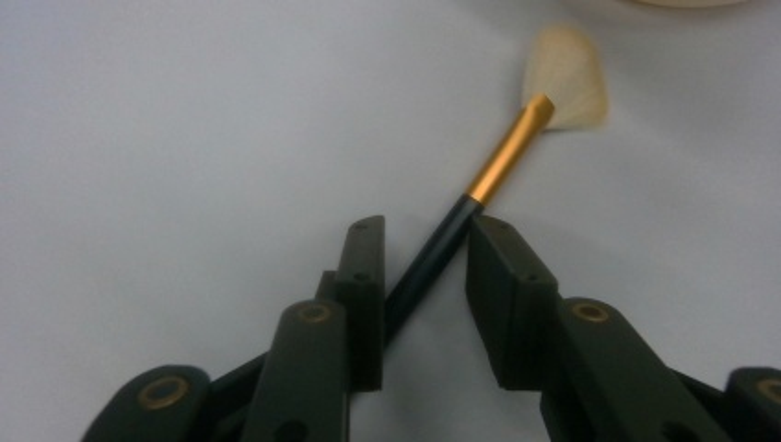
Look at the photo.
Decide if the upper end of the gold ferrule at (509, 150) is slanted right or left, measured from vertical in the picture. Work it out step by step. Ends: upper (548, 98); lower (473, 199)
Result: Right
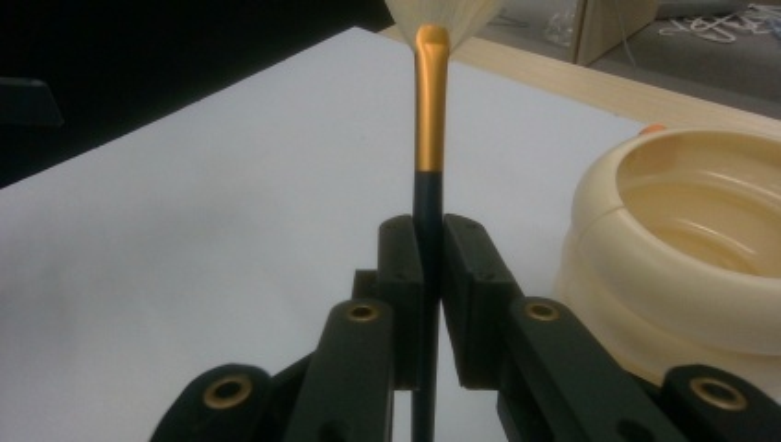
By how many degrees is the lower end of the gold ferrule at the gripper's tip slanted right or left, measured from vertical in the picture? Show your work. Ends: lower (428, 170); upper (432, 24)
Result: Left by 1 degree
